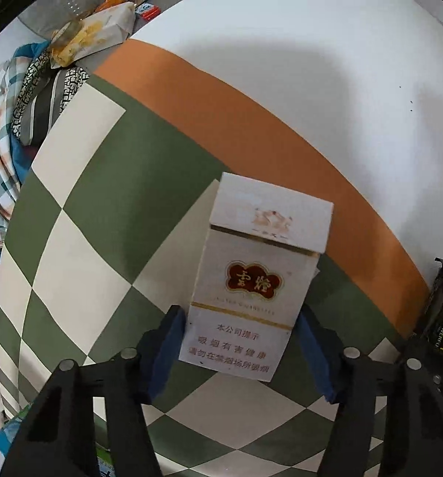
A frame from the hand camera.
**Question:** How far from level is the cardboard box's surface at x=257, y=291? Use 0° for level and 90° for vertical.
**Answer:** 1°.

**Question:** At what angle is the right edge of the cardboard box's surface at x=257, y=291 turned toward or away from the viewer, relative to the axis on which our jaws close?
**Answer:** Toward the viewer by 3°.

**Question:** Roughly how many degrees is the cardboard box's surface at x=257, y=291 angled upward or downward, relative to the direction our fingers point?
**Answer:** Upward by 8°.

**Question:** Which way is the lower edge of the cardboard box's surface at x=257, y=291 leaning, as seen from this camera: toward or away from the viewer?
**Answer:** Away from the viewer.

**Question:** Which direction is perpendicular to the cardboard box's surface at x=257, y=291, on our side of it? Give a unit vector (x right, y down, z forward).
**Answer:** (-0.11, 0.07, -0.99)

